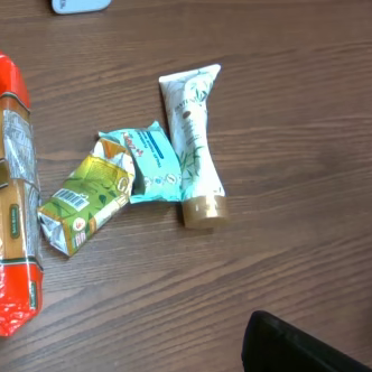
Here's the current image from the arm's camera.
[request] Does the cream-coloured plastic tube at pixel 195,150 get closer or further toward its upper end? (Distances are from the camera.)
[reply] Further
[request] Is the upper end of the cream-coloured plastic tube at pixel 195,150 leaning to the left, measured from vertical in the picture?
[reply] Yep
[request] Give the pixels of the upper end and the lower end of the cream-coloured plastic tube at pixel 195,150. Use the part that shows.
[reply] 179,71 and 210,227
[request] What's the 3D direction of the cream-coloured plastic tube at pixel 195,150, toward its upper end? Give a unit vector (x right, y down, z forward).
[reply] x=-0.16, y=-0.92, z=0.36
